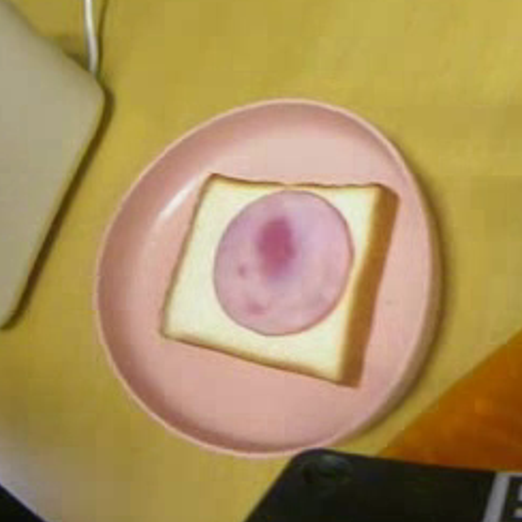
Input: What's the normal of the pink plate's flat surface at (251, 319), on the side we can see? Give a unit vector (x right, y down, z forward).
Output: x=-0.60, y=-0.24, z=-0.77
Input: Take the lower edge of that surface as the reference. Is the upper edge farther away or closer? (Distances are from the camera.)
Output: Farther away.
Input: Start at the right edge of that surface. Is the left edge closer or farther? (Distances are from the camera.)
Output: Farther.
